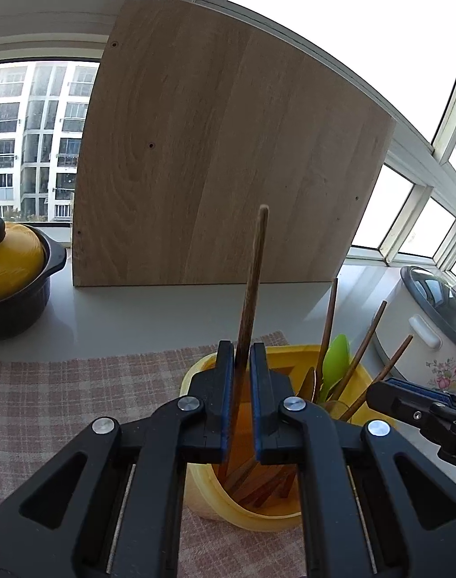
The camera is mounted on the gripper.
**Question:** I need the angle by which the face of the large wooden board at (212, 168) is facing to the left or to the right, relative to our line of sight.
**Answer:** 22° to the right.

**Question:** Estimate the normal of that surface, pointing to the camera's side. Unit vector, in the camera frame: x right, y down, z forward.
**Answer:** x=0.42, y=0.56, z=-0.72

